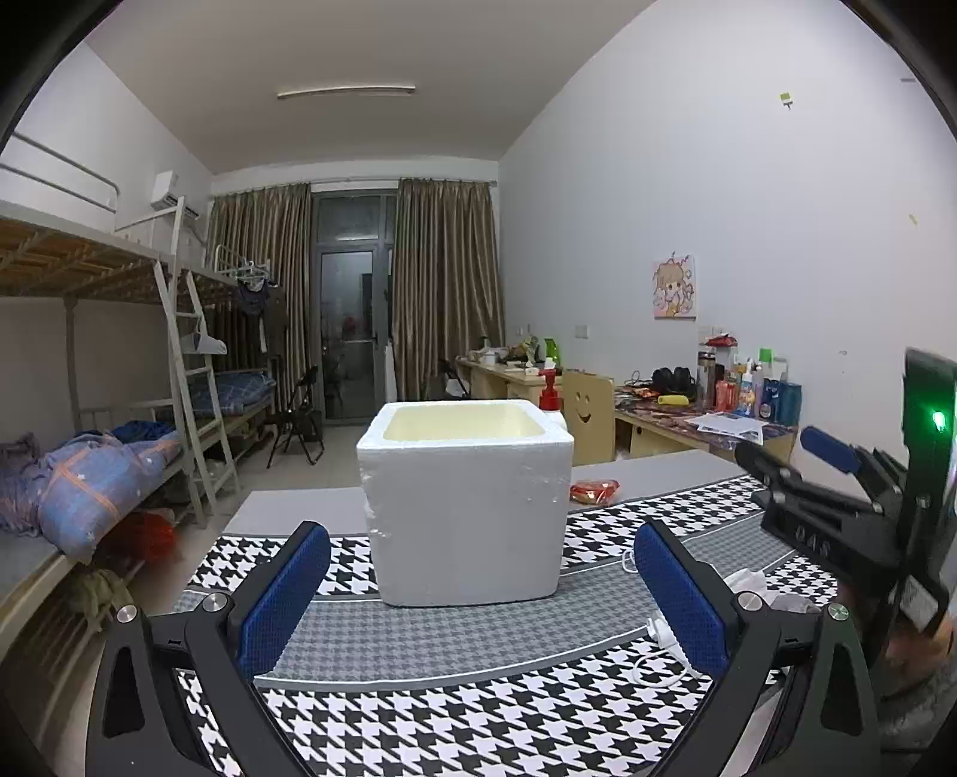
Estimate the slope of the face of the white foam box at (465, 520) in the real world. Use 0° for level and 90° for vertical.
90°

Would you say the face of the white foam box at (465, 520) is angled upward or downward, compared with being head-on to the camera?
down

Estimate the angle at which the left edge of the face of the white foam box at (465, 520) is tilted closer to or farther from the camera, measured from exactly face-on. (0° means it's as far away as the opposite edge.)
5° closer

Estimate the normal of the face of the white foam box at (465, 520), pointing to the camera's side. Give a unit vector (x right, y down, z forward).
(0.10, 0.15, -0.98)

